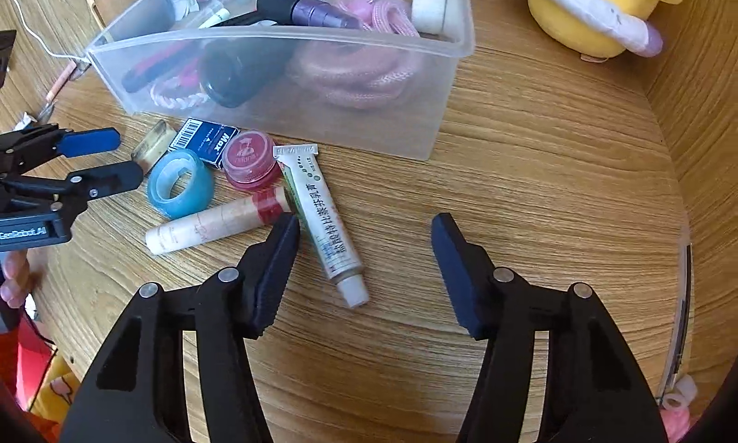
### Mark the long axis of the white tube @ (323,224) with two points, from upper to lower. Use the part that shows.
(290,140) and (360,305)

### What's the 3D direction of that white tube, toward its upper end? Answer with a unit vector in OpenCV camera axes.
(-0.42, -0.86, 0.28)

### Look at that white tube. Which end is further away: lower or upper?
the upper end

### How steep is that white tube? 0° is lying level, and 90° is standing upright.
4 degrees

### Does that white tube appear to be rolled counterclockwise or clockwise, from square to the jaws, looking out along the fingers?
counterclockwise

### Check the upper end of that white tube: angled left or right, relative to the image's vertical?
left

